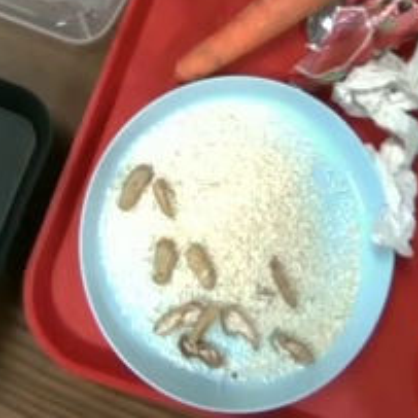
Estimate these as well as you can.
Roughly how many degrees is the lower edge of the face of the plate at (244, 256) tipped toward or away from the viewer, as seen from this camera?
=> 3° away
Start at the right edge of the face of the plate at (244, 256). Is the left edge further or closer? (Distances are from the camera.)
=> Closer
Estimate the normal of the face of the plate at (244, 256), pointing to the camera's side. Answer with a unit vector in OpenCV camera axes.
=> (0.20, -0.01, -0.98)
